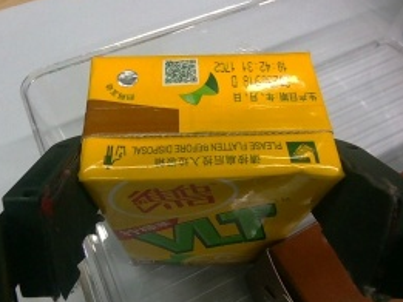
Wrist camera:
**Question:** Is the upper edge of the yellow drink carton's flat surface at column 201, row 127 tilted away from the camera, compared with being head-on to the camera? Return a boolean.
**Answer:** true

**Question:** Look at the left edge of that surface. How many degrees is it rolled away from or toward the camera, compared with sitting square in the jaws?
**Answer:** away by 1°

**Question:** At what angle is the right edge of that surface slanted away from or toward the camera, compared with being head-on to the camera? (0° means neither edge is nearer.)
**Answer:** away by 4°

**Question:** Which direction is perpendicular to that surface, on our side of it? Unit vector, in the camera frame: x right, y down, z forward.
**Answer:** (0.07, -0.43, -0.90)

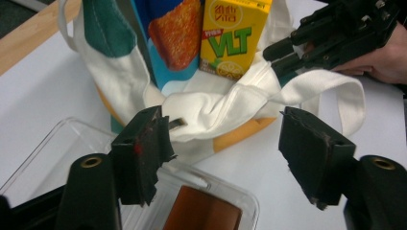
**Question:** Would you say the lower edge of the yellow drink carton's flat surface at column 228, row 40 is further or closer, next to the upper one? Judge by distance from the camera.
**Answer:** further

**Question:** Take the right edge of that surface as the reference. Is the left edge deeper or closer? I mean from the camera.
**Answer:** deeper

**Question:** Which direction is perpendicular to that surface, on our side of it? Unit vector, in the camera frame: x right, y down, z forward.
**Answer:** (-0.31, 0.80, -0.52)

